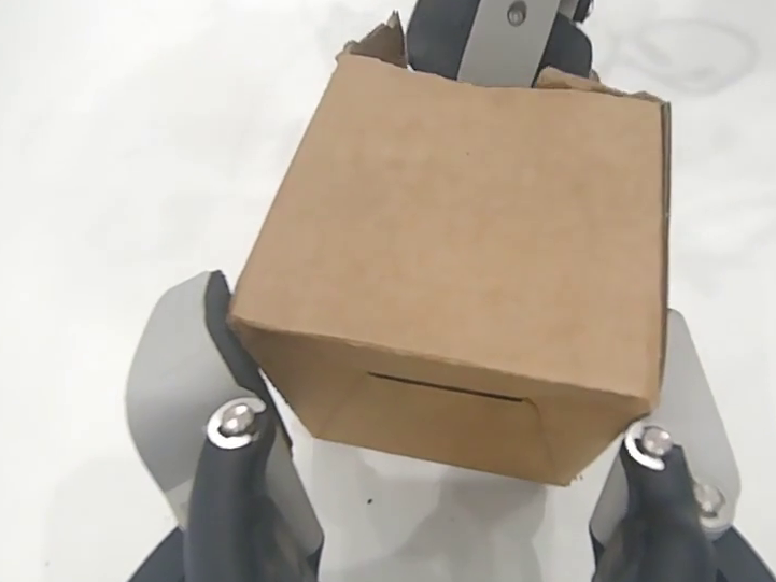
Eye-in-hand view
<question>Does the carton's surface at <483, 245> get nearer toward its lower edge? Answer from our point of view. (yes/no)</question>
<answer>yes</answer>
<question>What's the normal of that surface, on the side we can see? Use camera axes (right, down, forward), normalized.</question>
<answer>x=-0.08, y=-0.51, z=-0.86</answer>
